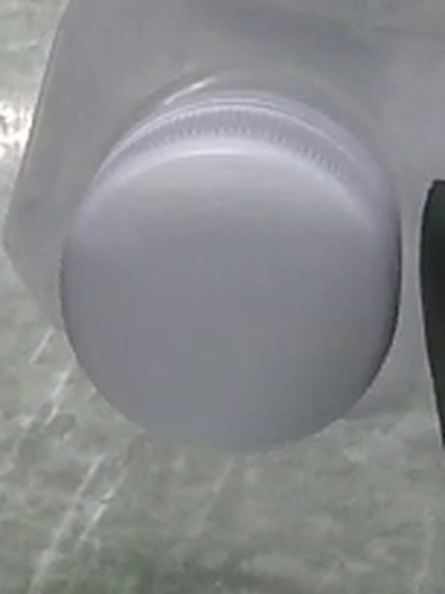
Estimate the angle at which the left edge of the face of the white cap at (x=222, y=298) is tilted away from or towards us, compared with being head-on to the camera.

6 deg away

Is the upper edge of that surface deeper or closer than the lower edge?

closer

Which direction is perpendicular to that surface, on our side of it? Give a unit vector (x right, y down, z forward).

(-0.09, 0.36, -0.93)

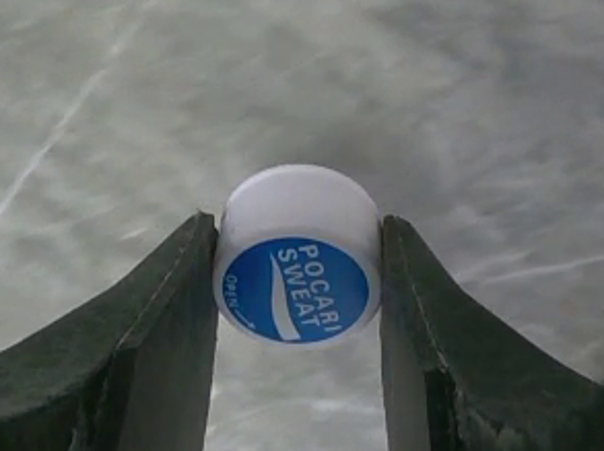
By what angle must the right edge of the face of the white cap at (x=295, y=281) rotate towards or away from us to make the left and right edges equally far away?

turn it 2 deg away from us

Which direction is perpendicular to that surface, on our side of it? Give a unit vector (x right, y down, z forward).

(-0.03, 0.59, -0.81)

